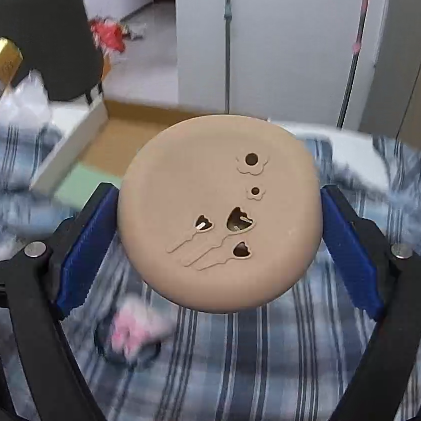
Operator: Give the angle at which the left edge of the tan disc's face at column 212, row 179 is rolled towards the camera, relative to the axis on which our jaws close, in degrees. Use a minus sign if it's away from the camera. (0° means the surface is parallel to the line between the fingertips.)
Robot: -3
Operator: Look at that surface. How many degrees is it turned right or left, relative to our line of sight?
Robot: 3 degrees left
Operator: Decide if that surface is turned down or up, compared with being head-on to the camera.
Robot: Up
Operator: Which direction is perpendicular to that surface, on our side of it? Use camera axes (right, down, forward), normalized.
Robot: x=-0.05, y=-0.30, z=-0.95
